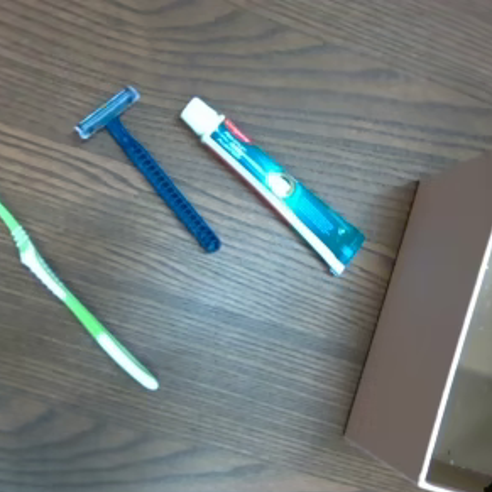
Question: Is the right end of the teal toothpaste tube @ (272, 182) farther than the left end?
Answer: yes

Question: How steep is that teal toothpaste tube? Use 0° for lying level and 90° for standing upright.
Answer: 5 deg

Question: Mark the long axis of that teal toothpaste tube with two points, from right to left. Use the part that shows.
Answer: (355, 257) and (187, 105)

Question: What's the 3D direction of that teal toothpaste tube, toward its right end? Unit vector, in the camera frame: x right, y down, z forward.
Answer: (0.75, 0.64, 0.18)

